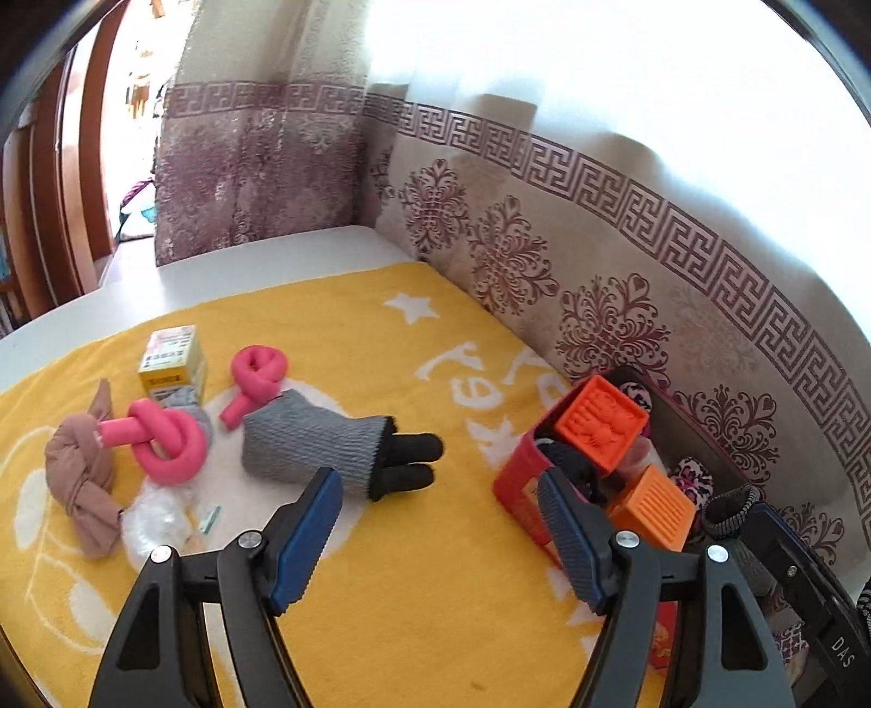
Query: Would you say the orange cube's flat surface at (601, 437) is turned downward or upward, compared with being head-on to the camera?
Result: Upward
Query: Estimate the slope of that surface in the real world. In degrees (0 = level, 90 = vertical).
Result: 32 degrees
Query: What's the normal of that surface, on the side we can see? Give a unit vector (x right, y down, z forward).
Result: [-0.20, -0.46, -0.87]
